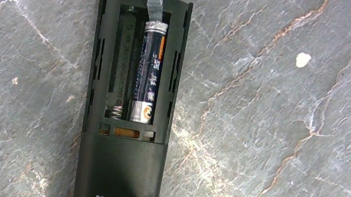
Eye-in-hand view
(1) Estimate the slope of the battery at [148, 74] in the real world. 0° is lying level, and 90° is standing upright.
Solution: 1°
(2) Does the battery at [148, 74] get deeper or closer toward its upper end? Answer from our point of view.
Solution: Deeper
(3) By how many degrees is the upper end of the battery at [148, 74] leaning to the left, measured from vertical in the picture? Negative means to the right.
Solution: -10
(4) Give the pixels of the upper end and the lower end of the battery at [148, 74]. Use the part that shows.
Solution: [158, 21] and [140, 122]
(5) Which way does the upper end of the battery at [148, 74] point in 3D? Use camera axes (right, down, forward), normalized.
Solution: (0.17, -0.98, 0.13)
